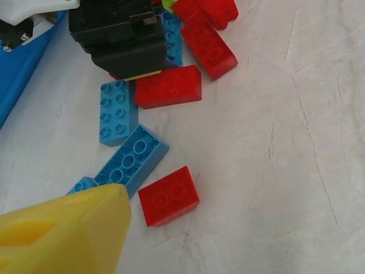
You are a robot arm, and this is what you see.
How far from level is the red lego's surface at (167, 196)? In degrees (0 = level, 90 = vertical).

5°.

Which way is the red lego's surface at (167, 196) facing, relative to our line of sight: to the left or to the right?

Left.

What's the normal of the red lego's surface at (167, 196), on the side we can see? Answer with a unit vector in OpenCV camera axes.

(-0.31, -0.27, -0.91)

